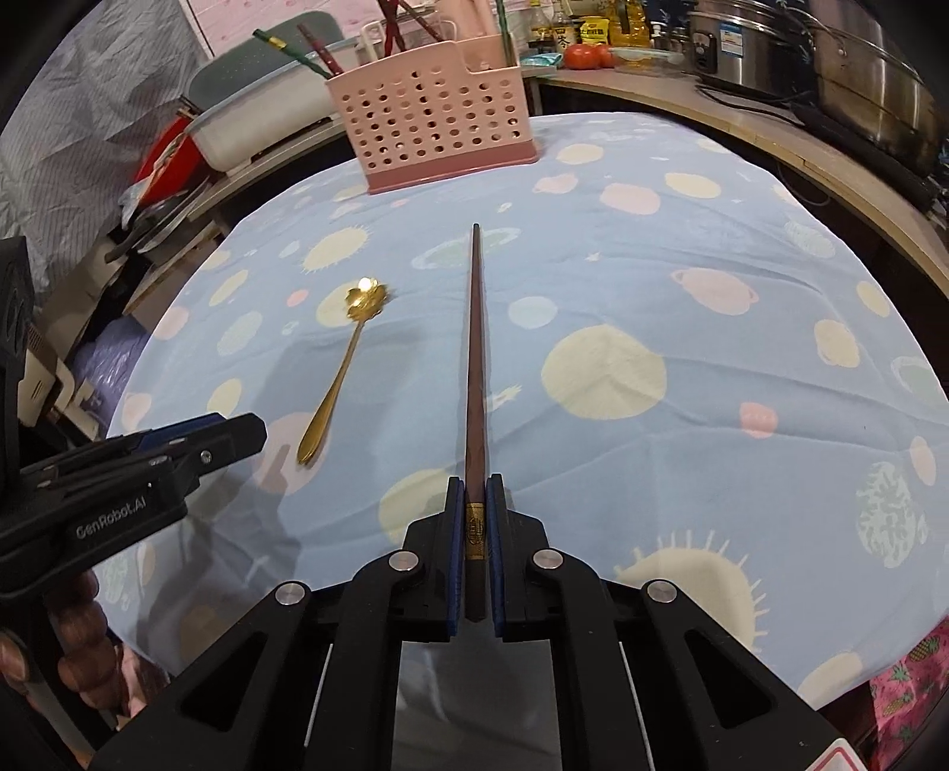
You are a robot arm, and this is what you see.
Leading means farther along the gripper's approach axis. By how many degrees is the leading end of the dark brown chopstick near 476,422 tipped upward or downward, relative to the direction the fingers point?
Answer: 36° upward
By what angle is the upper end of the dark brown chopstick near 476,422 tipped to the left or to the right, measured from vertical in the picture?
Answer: 0°
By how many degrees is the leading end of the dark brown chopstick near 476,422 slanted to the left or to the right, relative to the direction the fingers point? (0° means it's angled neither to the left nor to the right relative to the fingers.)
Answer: 0°
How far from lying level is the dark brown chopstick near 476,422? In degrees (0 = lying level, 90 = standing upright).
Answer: 4°
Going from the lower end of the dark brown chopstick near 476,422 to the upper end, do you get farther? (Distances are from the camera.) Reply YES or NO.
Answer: YES
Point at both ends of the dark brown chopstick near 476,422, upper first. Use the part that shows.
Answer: 476,223 and 475,621
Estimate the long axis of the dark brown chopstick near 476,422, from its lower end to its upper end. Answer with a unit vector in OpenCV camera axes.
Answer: [0.00, -0.75, 0.66]
